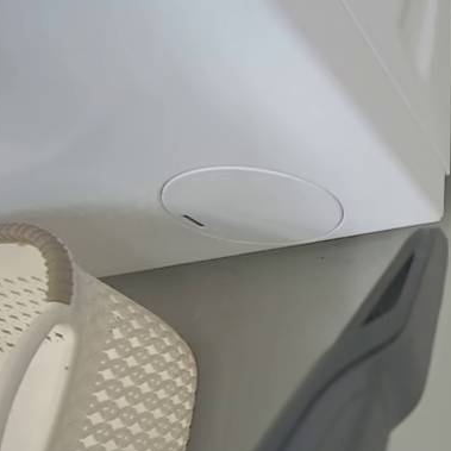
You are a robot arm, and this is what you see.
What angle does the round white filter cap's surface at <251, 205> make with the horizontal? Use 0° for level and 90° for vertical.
90°.
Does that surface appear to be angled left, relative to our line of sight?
Yep.
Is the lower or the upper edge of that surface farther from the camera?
Lower.
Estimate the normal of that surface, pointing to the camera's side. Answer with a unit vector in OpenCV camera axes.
[-0.16, 0.90, -0.41]
